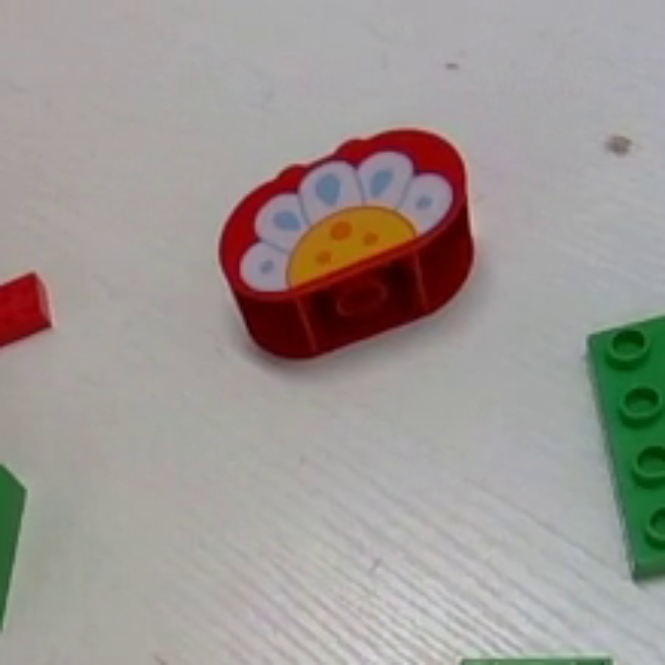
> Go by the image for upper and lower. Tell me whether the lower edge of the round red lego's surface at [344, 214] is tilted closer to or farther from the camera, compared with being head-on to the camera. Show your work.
Normal (right, down, forward): [-0.18, -0.51, -0.84]
Result: Closer.
